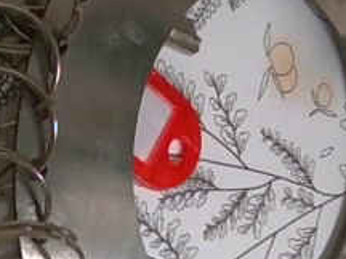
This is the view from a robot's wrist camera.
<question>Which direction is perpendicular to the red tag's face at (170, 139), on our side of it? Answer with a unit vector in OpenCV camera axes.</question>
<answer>[0.64, -0.03, -0.76]</answer>
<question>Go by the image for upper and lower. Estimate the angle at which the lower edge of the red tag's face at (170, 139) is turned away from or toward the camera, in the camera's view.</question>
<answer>1° toward the camera.</answer>
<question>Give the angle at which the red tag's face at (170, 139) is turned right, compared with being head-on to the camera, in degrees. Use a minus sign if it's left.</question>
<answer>40</answer>
